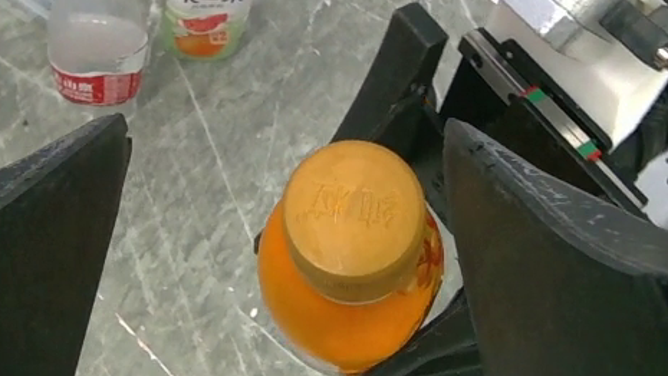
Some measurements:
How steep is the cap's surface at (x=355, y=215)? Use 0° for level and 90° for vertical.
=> 26 degrees.
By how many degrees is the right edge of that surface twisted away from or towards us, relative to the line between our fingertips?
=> 10 degrees towards.
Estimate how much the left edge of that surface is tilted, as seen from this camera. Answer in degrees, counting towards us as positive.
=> -6
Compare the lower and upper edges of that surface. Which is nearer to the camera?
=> Lower.
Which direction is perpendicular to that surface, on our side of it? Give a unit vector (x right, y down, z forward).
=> x=-0.13, y=-0.27, z=-0.95
